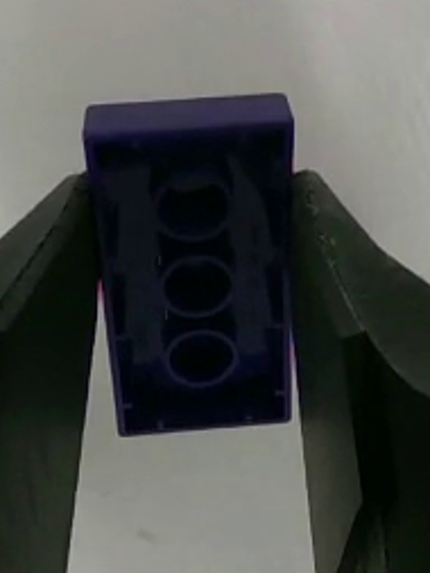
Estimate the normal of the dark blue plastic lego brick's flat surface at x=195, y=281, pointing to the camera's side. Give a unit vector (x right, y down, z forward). x=0.07, y=0.64, z=-0.76
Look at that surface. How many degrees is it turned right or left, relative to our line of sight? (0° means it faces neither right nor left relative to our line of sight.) 4° right.
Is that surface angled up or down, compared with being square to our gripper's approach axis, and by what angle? 23° up.
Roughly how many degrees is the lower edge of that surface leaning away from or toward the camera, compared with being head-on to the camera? 40° away.
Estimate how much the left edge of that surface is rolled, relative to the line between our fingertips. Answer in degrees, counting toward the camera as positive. 5
